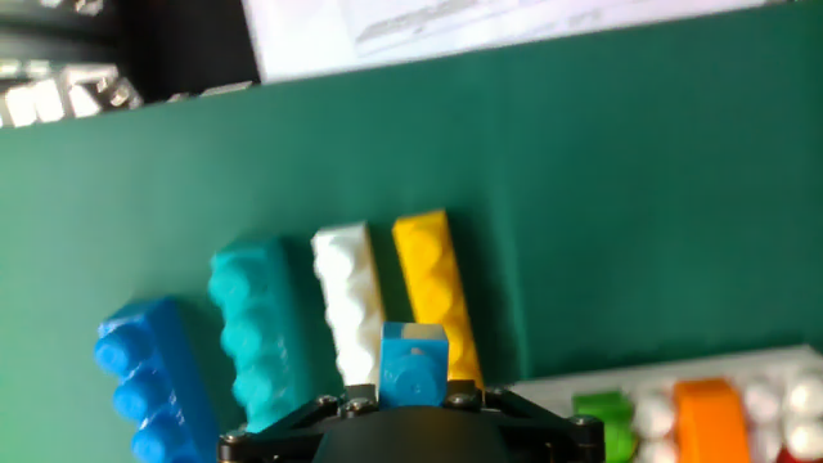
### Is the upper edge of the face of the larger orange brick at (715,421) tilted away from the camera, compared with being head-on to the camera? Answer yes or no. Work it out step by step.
Normal (right, down, forward): x=-0.12, y=0.12, z=-0.99
Result: No

